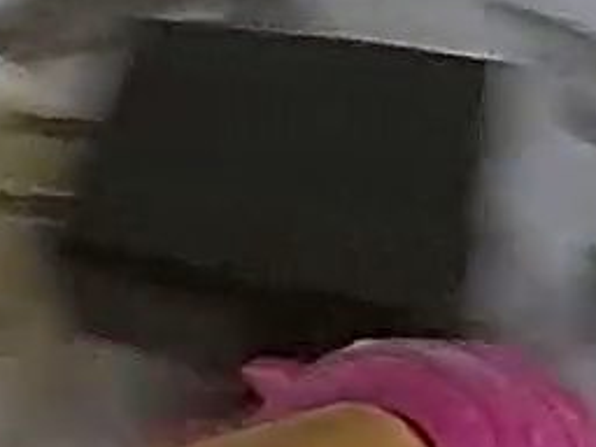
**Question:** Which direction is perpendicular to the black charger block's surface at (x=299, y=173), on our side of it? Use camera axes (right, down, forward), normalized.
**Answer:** (-0.06, -0.49, -0.87)

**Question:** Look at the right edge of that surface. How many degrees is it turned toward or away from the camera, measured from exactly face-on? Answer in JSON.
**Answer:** {"direction": "toward", "degrees": 4}

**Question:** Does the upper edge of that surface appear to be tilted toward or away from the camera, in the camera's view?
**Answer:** Away.

